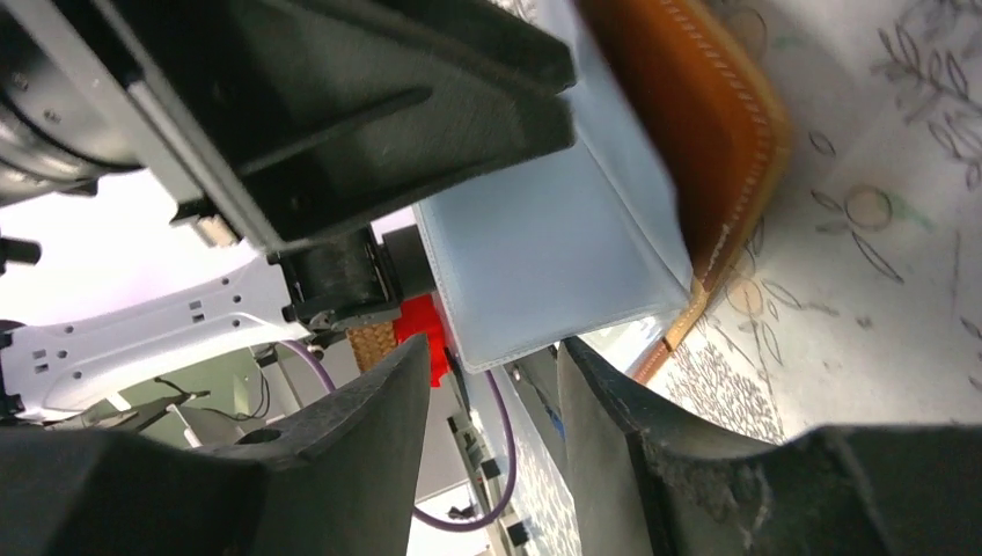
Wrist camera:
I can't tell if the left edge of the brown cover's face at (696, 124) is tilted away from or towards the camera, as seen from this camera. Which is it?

Away

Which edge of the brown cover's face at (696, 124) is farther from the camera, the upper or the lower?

Lower

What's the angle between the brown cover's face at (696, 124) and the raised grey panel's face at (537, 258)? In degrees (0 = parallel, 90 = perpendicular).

75°

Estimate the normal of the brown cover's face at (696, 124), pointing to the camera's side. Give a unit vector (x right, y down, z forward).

x=-0.93, y=0.33, z=-0.19

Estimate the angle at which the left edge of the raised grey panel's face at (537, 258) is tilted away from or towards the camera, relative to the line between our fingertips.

6° away

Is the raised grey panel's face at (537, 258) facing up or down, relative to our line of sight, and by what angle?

9° up

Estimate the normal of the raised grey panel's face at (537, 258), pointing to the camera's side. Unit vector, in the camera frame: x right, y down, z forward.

x=-0.13, y=-0.12, z=-0.98

